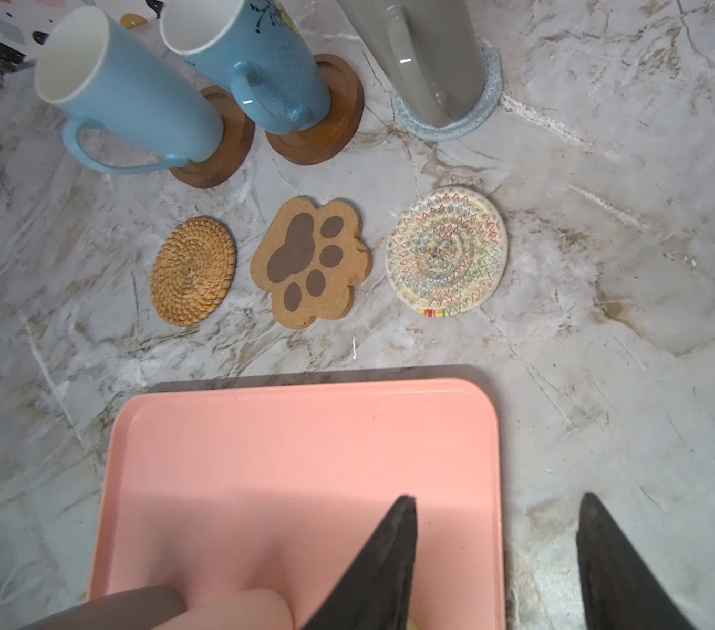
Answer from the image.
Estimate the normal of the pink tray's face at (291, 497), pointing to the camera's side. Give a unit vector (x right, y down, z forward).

(-0.57, -0.17, -0.80)

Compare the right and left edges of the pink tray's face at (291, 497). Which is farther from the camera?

The left edge

